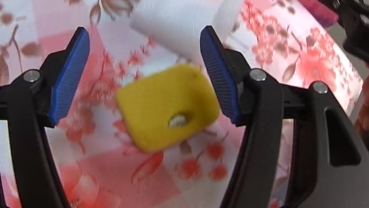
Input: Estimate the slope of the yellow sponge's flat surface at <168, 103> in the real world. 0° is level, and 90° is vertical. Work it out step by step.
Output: Normal (right, down, forward): [0.31, -0.33, -0.89]
Up: [0.31, -0.30, -0.90]
Result: 2°
